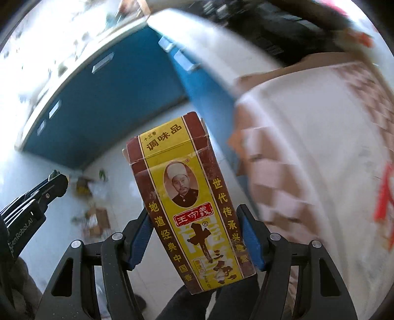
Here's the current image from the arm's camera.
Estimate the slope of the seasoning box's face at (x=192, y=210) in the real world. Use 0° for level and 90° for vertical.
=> 17 deg
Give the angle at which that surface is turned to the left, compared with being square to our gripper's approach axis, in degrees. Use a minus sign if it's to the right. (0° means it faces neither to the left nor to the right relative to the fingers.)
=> 1
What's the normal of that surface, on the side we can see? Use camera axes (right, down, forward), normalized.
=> (-0.01, -0.12, -0.99)
